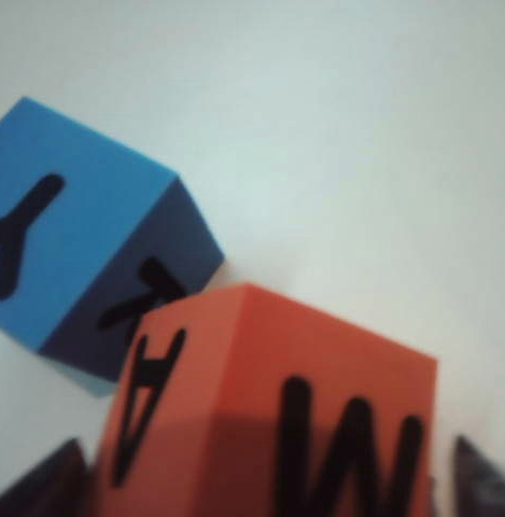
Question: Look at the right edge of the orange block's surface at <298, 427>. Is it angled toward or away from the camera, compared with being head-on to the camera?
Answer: away

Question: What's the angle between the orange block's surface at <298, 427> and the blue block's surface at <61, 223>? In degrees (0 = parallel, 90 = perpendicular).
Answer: 34°

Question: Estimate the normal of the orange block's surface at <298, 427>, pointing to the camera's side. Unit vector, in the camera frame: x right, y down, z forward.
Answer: [0.47, -0.30, -0.83]

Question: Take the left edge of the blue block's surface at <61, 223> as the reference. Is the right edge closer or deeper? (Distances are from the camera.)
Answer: closer

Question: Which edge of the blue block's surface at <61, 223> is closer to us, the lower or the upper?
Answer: lower

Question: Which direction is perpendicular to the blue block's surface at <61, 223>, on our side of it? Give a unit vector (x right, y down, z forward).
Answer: [-0.11, -0.39, -0.92]

